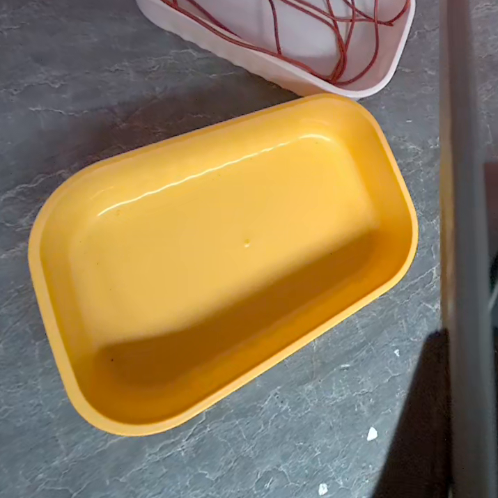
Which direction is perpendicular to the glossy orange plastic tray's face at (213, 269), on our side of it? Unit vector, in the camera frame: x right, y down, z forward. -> (0.13, -0.10, -0.99)
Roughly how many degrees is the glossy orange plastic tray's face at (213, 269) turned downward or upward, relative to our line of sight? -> 4 deg up
